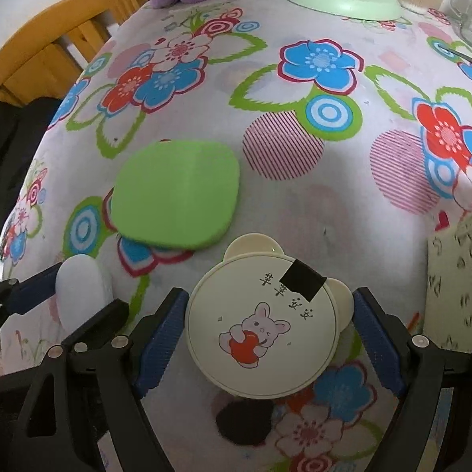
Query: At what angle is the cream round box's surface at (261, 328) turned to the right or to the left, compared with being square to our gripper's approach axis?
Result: left by 1°
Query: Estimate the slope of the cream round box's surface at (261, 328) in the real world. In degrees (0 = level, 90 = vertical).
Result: 5°
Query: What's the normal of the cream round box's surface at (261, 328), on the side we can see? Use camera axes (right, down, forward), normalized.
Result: x=-0.15, y=-0.16, z=-0.97
